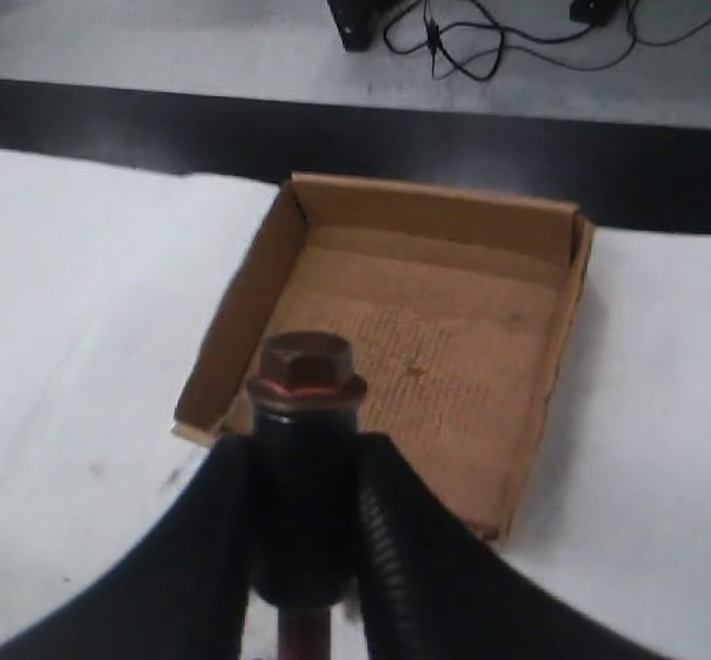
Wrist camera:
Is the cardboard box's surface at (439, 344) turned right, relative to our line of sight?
no
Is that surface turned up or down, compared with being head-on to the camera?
up
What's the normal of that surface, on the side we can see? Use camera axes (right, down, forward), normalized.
(-0.27, -0.42, -0.87)
